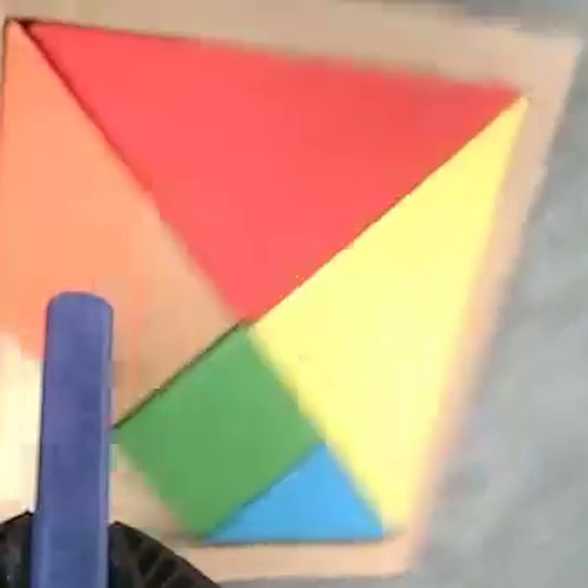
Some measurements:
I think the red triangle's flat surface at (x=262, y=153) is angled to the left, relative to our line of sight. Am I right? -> no
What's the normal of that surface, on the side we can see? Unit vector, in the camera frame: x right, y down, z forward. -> x=0.51, y=0.24, z=-0.83
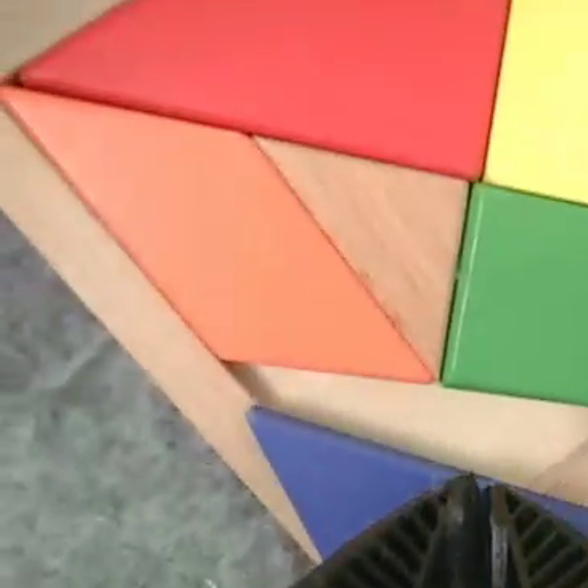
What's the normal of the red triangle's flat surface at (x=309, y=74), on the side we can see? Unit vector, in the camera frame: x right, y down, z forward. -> x=-0.01, y=-0.01, z=-1.00
